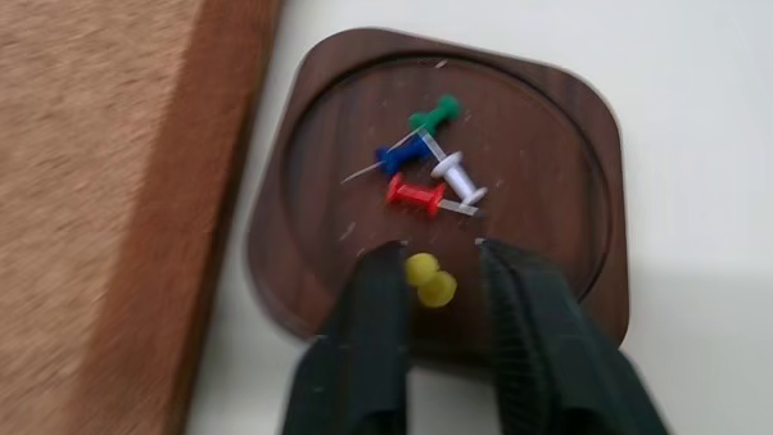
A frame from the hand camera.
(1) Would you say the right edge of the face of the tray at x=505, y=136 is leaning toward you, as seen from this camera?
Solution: no
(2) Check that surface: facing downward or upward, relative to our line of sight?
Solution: up
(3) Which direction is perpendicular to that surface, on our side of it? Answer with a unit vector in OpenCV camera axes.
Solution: (0.11, -0.45, -0.89)
